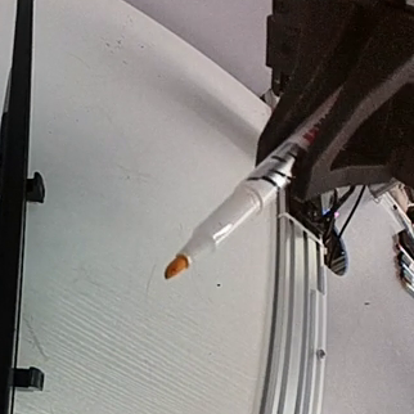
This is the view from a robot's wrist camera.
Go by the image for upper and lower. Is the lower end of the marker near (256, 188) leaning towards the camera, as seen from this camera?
yes
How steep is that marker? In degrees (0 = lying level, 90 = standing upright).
20°
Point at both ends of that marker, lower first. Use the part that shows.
(165, 277) and (342, 92)
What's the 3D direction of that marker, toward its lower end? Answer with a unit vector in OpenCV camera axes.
(-0.62, 0.56, -0.55)
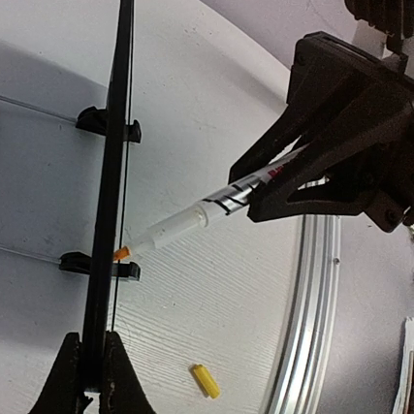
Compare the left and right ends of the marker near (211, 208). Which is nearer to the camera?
left
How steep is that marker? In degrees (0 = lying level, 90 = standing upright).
22°
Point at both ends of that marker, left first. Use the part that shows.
(114, 261) and (304, 150)
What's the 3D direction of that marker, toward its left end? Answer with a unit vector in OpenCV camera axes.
(-0.81, 0.46, -0.36)
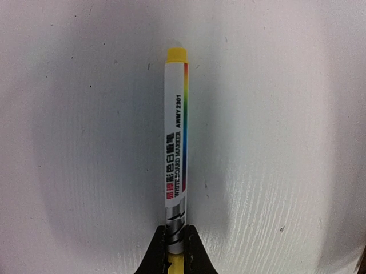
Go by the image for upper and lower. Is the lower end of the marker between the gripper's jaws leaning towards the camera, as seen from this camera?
no
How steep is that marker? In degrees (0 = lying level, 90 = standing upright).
3°
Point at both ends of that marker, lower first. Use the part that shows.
(176, 254) and (176, 47)
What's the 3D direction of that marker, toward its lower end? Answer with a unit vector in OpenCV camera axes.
(-0.01, 0.99, 0.15)
